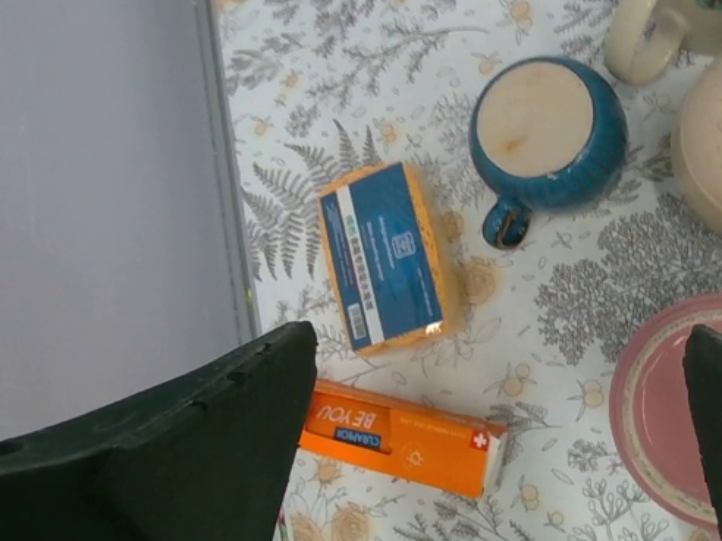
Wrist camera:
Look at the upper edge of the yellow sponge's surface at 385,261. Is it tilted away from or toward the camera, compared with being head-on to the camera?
away
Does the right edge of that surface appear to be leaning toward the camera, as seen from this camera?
yes
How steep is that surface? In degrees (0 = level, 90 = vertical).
2 degrees
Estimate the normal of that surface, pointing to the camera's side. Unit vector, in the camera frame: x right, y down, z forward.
x=-0.50, y=-0.14, z=-0.86
